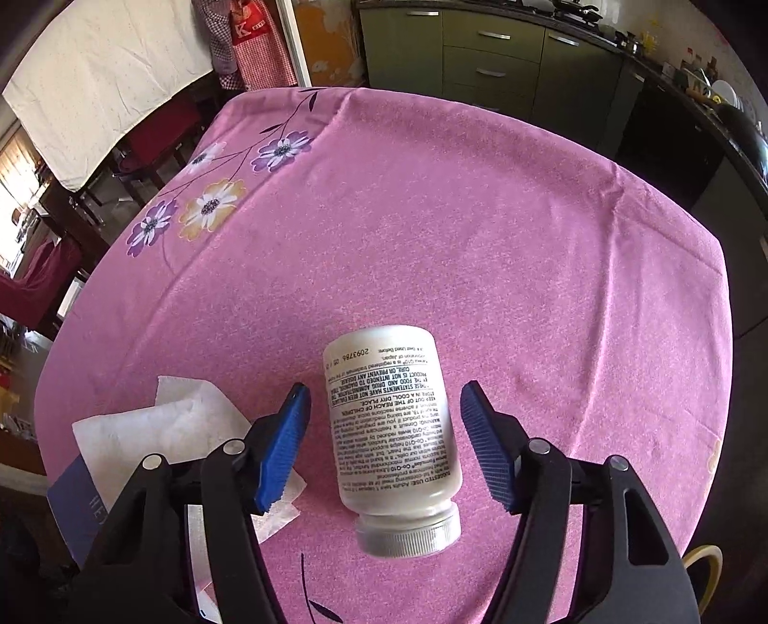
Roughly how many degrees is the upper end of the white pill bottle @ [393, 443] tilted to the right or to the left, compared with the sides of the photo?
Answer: Left by 7°.
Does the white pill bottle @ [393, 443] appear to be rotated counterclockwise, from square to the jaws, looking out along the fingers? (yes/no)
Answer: Yes.
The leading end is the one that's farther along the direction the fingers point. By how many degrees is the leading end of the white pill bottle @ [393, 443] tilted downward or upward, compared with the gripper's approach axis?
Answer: Up by 53°.
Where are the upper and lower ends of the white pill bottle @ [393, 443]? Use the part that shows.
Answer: [379, 326] and [407, 558]
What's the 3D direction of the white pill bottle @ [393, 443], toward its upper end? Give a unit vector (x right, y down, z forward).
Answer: (-0.11, -0.91, 0.39)
